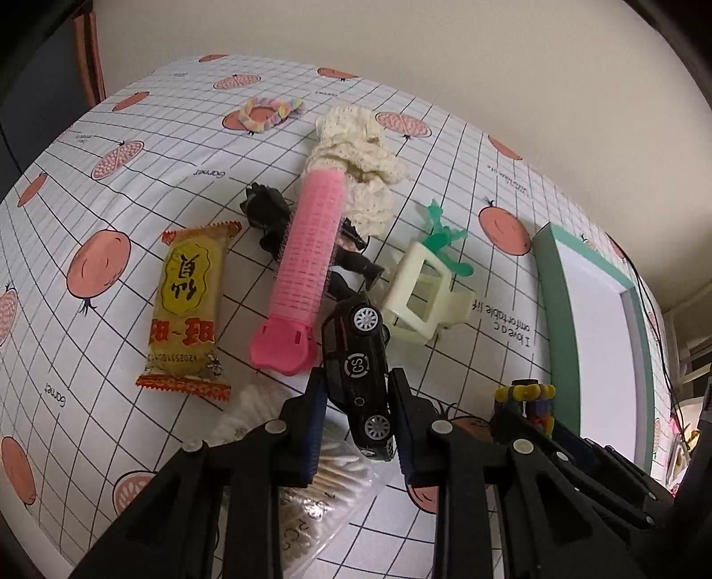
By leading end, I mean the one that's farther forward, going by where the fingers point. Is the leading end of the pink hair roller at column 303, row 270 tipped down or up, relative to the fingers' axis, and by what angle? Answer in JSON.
{"direction": "up", "degrees": 64}
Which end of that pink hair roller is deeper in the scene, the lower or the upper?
the upper end
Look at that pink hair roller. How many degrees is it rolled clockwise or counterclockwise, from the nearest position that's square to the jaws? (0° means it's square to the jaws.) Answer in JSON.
{"direction": "clockwise", "degrees": 12}
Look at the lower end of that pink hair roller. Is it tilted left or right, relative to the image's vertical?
left
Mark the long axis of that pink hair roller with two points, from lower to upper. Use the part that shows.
column 280, row 374 and column 331, row 168
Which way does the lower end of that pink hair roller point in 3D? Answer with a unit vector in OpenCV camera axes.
(-0.19, 0.95, -0.25)
